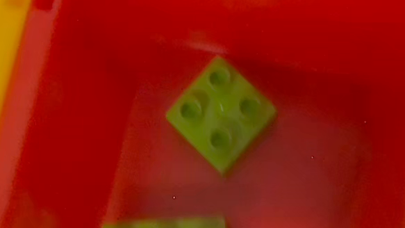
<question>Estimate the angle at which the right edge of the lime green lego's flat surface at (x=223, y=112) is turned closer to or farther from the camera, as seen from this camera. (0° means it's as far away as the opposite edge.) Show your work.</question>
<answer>Normal (right, down, forward): x=-0.07, y=-0.10, z=-0.99
Result: 1° closer to the camera</answer>
